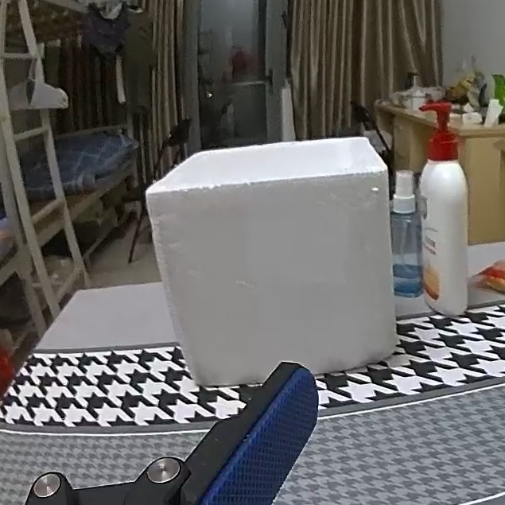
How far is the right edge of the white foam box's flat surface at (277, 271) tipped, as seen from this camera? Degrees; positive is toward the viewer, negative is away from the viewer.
3
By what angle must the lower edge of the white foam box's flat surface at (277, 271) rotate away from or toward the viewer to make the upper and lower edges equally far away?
Turn it toward the viewer by 25 degrees.
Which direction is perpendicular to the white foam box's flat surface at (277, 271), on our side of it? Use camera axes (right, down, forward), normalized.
[-0.10, 0.38, -0.92]
